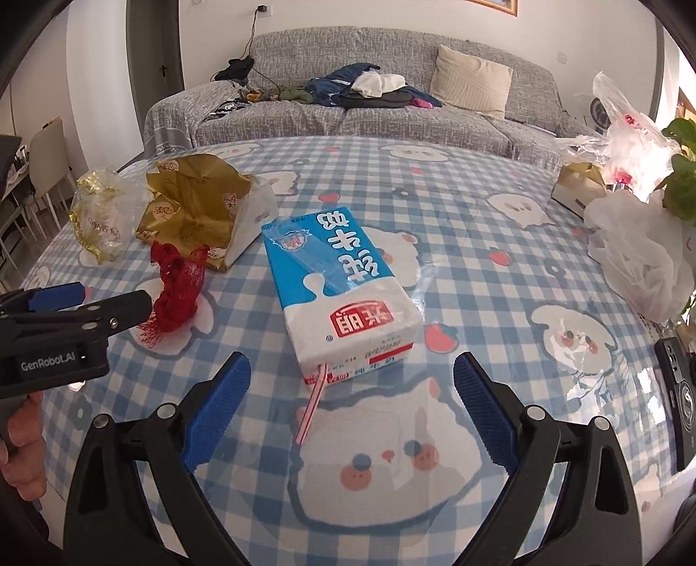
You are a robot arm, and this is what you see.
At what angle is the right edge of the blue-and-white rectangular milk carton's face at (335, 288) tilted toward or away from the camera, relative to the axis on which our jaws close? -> away by 1 deg
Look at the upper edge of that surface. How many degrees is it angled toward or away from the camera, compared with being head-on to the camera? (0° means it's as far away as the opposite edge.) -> away by 40 deg
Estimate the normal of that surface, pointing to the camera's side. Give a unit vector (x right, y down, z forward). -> [0.01, -0.66, -0.75]
